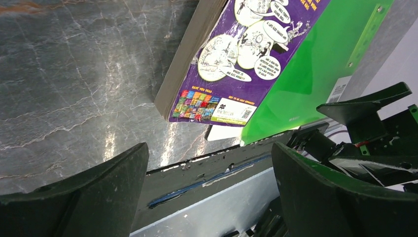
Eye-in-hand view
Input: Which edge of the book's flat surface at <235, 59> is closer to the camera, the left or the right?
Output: The left edge.
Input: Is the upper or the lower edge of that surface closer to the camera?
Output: The upper edge.
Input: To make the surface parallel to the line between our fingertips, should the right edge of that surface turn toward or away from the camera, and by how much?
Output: Turn it 34 degrees toward the camera.
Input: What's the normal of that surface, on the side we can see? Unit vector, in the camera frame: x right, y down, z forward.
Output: x=0.55, y=0.59, z=-0.60
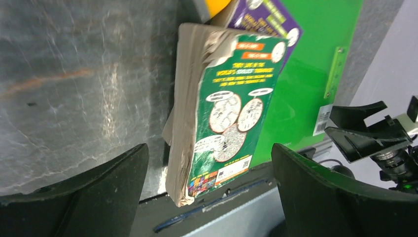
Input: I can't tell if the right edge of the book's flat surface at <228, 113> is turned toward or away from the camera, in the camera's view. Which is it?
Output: Away from the camera.
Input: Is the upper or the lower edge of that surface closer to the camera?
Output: The upper edge.
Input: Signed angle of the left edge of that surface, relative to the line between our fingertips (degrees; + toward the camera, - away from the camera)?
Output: 40
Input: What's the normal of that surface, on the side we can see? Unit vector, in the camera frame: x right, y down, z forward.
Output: x=0.64, y=0.45, z=-0.63
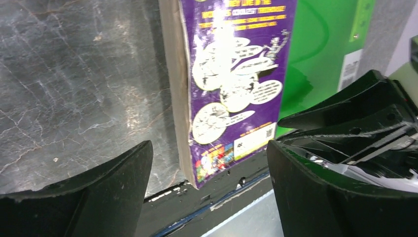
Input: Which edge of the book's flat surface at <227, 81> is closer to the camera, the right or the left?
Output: The left edge.
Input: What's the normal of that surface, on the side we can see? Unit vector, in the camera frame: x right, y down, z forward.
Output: x=0.57, y=0.40, z=-0.72
